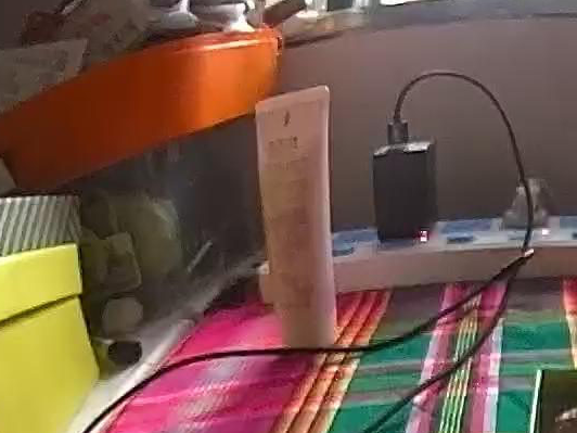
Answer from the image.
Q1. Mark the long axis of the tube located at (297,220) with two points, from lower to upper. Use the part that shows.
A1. (312,350) and (291,91)

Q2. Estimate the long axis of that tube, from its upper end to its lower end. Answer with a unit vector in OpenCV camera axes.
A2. x=0.16, y=0.98, z=0.10

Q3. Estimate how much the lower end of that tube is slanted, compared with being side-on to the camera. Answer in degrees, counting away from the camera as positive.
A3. 6

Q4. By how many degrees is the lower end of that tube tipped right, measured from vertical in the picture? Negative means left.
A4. 5

